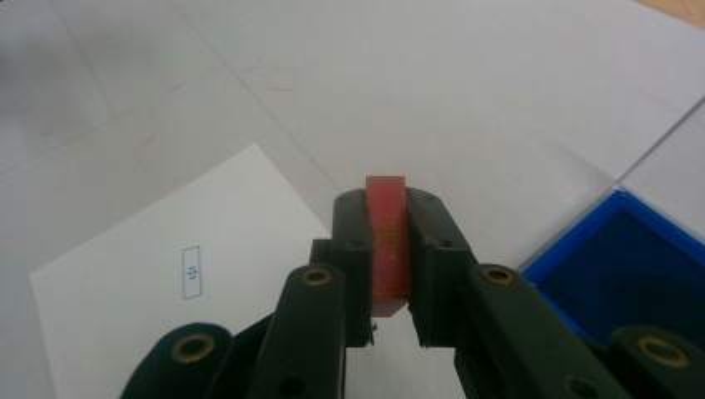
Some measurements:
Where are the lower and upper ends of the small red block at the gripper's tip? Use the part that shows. column 394, row 301 and column 386, row 176
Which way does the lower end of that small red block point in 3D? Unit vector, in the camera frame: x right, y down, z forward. x=0.01, y=0.87, z=-0.49
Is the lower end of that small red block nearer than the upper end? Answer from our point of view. Yes.
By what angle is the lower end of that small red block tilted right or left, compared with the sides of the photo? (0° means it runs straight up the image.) Right by 4 degrees.
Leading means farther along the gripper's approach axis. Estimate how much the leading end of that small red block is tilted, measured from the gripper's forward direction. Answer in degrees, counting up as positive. 44
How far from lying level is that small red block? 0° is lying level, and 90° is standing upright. 3 degrees.
